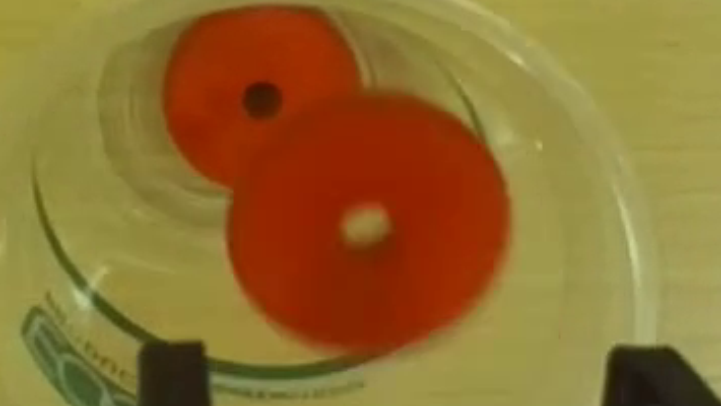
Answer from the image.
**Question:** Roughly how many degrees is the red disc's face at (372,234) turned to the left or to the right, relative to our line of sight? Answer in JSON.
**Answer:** {"direction": "right", "degrees": 3}

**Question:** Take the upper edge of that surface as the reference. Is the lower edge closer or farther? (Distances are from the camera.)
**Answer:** farther

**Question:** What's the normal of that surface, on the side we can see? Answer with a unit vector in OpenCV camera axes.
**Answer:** [0.04, 0.27, -0.96]

